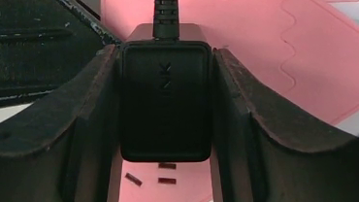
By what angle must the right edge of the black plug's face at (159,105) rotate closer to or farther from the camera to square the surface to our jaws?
0 degrees
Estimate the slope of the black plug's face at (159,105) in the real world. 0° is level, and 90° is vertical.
9 degrees
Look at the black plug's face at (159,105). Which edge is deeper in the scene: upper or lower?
Lower
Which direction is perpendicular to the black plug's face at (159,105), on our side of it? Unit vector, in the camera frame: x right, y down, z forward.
[0.01, 0.20, -0.98]
